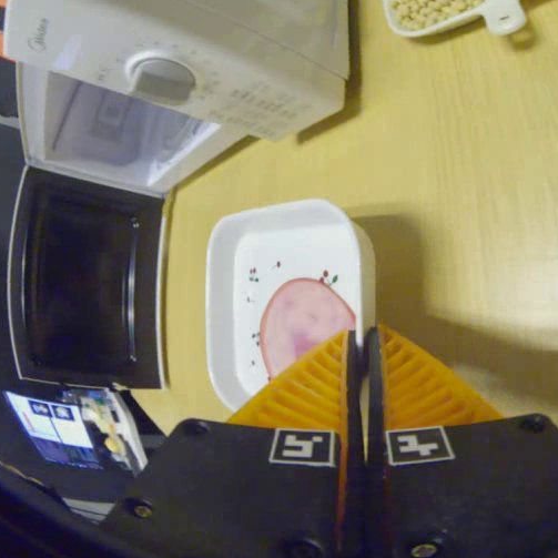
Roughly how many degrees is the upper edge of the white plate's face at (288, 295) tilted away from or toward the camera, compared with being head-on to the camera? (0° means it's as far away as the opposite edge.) Away by 5 deg
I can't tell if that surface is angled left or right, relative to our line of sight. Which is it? Left
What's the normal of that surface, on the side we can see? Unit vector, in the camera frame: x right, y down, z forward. [-0.79, -0.09, -0.60]
